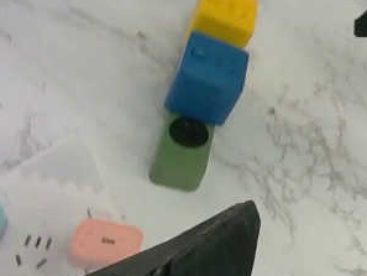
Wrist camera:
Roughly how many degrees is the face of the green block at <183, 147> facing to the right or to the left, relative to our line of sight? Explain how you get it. Normal (right, down, forward): x=0.19, y=-0.53, z=-0.83
Result: 12 degrees to the right
